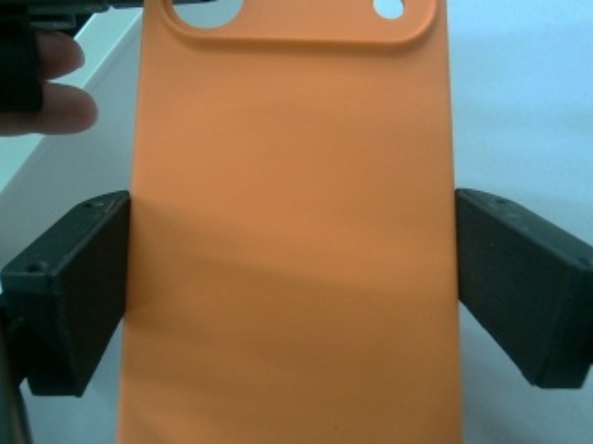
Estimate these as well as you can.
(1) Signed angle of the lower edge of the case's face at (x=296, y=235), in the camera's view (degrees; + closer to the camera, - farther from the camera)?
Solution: 3
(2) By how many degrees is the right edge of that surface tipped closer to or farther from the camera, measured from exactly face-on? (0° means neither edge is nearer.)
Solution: 4 degrees farther from the camera
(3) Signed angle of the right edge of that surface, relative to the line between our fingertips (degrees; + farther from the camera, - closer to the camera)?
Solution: -1
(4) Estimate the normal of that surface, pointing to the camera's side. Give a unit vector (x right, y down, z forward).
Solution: x=0.07, y=-0.08, z=-0.99
